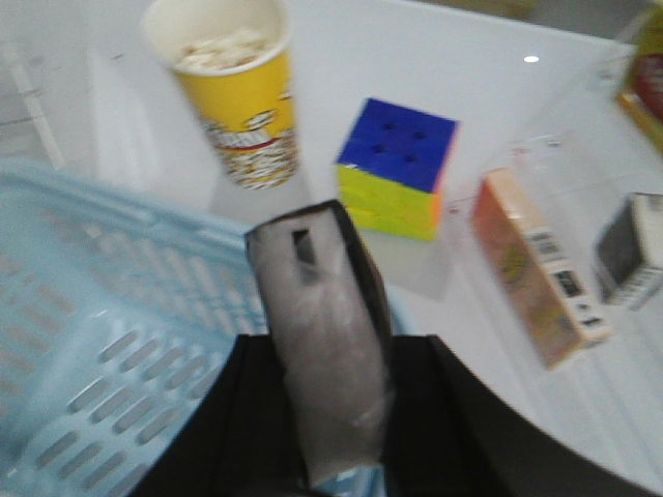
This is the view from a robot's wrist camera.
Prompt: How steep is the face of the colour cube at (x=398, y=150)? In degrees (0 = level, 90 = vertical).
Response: 1°.

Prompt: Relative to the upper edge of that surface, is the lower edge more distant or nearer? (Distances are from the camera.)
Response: Nearer.

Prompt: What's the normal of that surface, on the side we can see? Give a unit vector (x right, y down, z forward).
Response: [-0.04, -0.50, -0.86]

